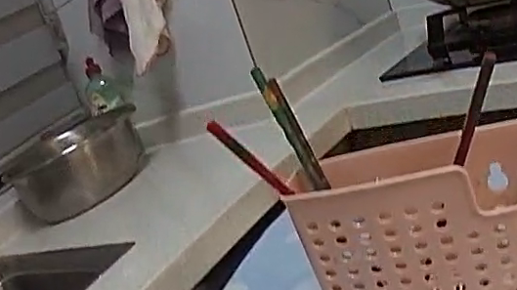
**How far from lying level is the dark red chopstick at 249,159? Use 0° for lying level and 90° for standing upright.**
64°

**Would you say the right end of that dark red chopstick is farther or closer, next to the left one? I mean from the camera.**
farther

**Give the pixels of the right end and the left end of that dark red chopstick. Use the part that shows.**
292,196 and 207,122

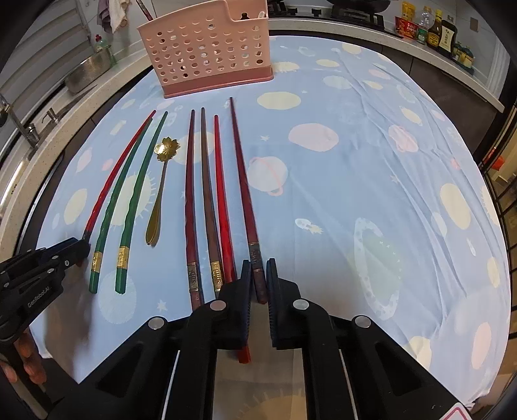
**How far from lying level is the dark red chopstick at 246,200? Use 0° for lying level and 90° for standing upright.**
0°

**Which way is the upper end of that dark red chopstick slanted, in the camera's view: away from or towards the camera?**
away

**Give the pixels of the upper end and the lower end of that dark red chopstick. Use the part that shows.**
231,97 and 264,303

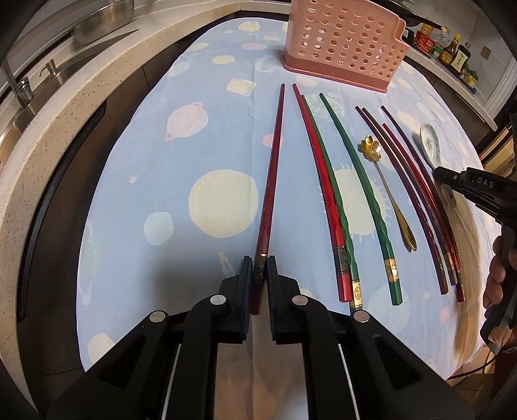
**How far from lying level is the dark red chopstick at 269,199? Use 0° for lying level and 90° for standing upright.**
0°

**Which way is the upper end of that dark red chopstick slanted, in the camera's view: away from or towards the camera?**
away

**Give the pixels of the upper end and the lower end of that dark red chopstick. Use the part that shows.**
283,84 and 253,315

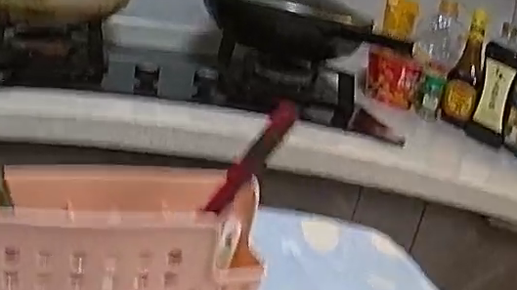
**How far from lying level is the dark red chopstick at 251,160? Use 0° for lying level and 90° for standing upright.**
63°

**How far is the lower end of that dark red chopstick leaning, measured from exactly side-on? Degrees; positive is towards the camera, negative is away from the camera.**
-7

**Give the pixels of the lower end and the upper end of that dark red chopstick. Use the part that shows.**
208,215 and 294,105

